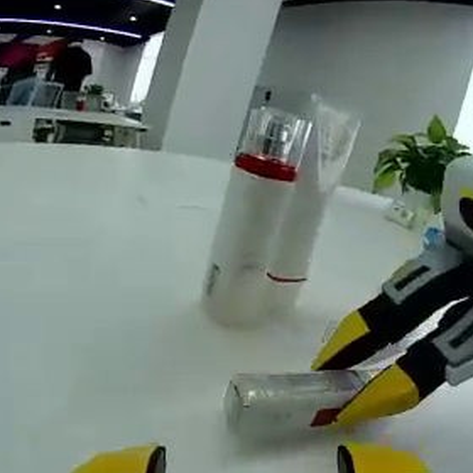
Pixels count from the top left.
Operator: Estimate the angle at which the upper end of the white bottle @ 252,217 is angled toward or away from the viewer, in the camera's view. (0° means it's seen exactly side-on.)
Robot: Toward the viewer by 11 deg.
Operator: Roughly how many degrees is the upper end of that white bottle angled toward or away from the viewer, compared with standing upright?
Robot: Away from the viewer by 4 deg.
